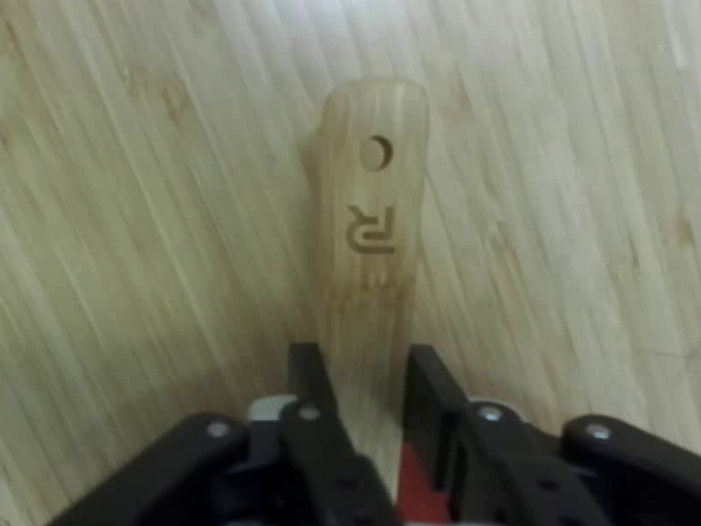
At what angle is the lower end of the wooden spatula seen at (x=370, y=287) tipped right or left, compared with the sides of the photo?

0°

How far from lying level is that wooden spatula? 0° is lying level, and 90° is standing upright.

4°

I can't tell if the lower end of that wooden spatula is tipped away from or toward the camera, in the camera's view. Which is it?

Away

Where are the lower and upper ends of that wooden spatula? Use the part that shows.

(x=369, y=491) and (x=371, y=79)

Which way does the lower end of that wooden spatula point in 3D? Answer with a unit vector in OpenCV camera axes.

x=0.01, y=0.97, z=0.23

